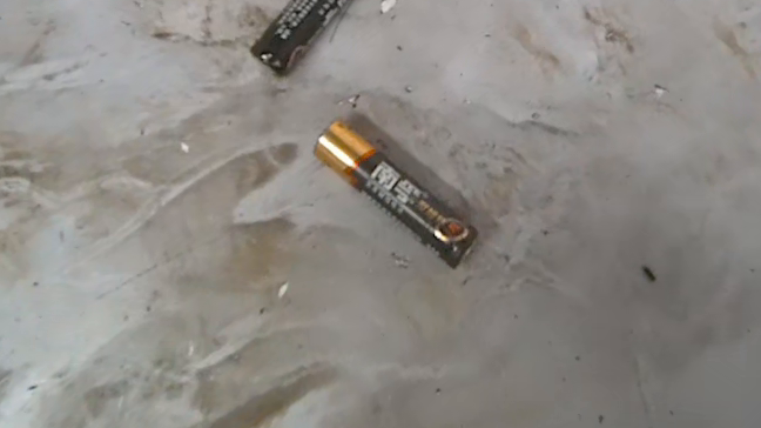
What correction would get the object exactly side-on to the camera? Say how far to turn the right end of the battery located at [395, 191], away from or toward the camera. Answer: Turn it 7 degrees away from the camera
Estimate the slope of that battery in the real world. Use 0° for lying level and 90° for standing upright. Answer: 0 degrees
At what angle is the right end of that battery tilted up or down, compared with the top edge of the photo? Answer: 39 degrees down
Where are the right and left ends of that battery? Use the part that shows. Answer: [468, 251] and [322, 132]
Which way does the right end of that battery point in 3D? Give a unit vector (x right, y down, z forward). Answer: x=0.79, y=0.61, z=-0.12
